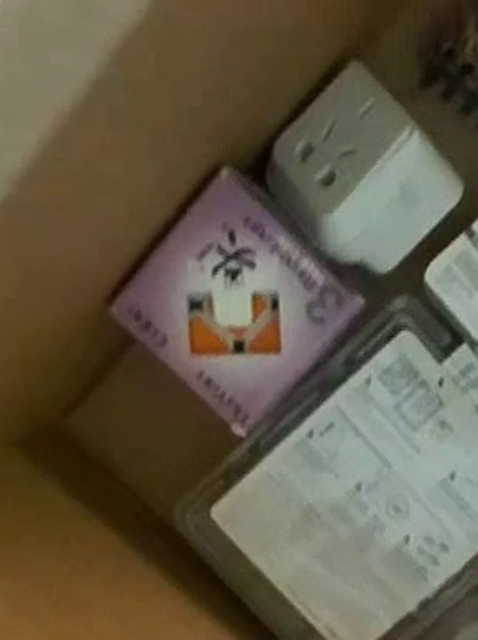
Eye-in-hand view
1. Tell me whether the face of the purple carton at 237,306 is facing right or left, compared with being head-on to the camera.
Left
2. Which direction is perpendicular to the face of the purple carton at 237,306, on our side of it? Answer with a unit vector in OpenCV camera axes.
(-0.20, 0.07, -0.98)
